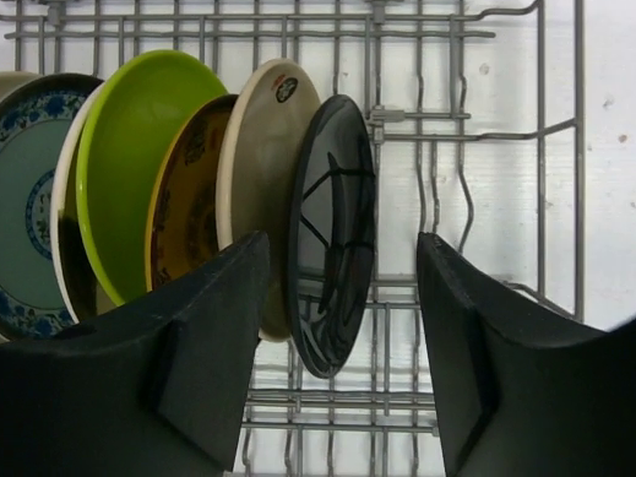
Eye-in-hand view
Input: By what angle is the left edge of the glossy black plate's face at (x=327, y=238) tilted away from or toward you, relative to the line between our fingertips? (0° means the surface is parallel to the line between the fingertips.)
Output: toward me by 74°
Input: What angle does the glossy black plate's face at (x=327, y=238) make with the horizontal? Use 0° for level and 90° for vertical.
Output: 74°
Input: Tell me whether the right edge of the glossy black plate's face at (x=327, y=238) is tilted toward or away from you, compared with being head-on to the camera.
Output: away from me
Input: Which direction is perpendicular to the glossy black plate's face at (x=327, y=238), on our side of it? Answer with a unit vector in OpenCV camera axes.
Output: (0.93, 0.06, -0.36)
